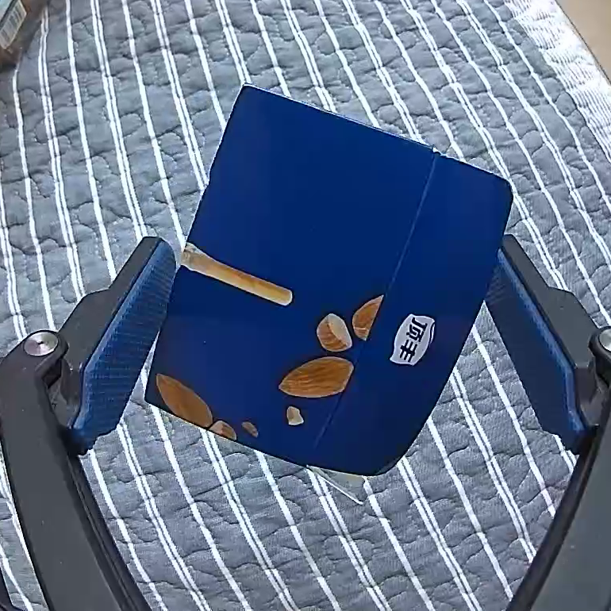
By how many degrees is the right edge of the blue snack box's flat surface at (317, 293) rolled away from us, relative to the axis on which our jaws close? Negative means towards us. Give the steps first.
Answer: Normal (right, down, forward): (-0.05, 0.29, -0.96)
Line between the fingertips: (1.00, 0.01, -0.04)
Result: -1
